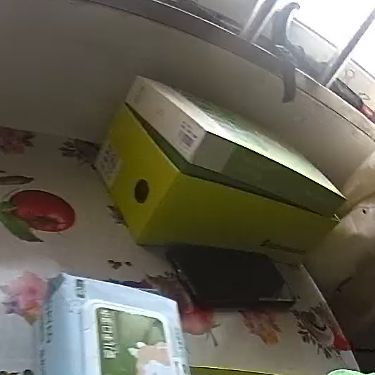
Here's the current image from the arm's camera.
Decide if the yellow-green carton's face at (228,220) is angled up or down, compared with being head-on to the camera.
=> Down
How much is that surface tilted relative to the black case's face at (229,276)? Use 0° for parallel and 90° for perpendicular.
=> 90°
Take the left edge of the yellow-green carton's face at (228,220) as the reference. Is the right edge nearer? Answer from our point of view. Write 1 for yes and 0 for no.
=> 0
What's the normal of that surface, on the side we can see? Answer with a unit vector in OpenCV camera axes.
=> x=0.40, y=0.63, z=-0.66
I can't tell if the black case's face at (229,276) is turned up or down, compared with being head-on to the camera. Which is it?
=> Up
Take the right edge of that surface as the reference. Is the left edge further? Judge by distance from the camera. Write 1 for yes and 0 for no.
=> 0
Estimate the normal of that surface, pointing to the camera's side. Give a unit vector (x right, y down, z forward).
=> x=0.47, y=-0.76, z=-0.44
